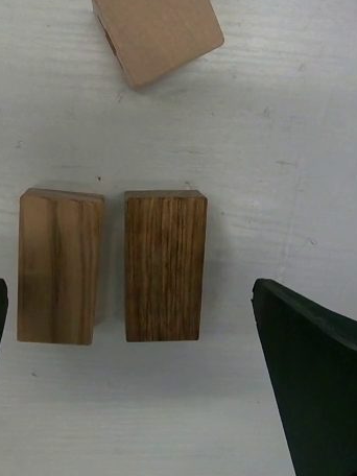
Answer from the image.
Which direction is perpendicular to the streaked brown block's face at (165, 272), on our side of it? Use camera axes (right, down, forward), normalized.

(0.16, 0.30, -0.94)

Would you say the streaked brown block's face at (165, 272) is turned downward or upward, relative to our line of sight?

Downward

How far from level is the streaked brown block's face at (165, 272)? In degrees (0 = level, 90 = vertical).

1 degree

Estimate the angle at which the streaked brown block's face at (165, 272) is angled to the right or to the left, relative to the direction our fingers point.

To the right by 4 degrees

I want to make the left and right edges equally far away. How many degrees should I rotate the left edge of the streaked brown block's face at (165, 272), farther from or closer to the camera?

Turn it farther from the camera by 8 degrees

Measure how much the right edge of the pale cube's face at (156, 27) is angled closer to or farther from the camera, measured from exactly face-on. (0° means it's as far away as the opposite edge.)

Farther from the camera by 5 degrees

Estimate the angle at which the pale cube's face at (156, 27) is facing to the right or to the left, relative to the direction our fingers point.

To the right by 3 degrees

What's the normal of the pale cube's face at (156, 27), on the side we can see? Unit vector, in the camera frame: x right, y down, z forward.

(0.14, 0.32, -0.94)

